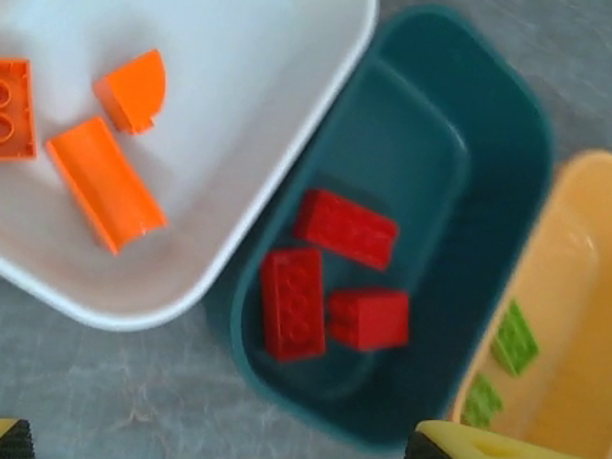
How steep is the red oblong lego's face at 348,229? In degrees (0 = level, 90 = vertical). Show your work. Normal (right, down, forward): [0.51, 0.08, -0.85]
Up: [0.54, 0.05, -0.84]
Result: 3 degrees.
